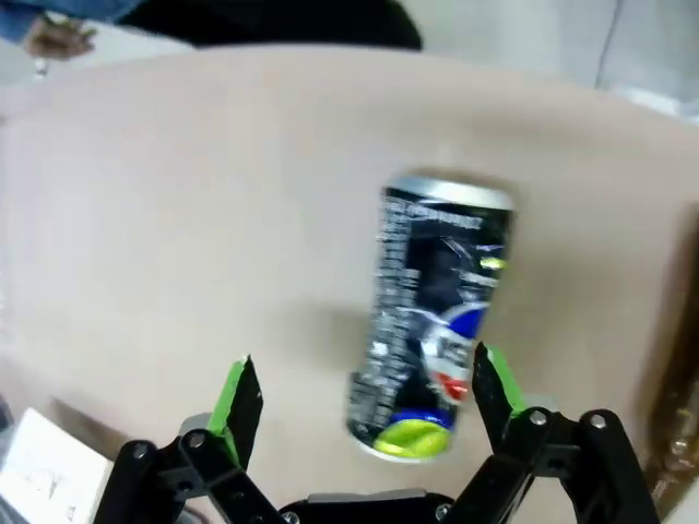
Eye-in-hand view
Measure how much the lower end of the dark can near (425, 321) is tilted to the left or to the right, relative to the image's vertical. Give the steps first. Ends: lower (397, 460); upper (447, 180)
Result: To the left by 10°.
